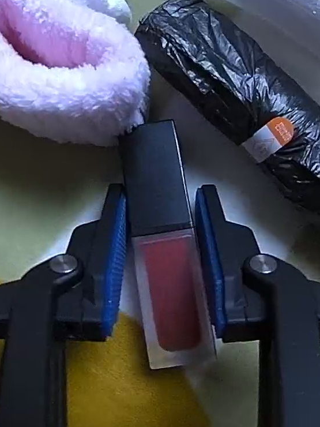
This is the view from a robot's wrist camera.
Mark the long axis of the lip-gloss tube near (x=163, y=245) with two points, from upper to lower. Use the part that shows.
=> (x=144, y=124) and (x=183, y=365)
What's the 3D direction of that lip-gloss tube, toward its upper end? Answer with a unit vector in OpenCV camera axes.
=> x=-0.15, y=-0.98, z=0.11
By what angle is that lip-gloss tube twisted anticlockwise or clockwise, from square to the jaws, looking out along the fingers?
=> anticlockwise by 11 degrees
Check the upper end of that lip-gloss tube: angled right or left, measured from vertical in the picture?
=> left
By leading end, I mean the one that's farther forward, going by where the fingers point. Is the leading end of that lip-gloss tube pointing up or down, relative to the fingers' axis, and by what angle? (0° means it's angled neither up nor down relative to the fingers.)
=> up by 52 degrees
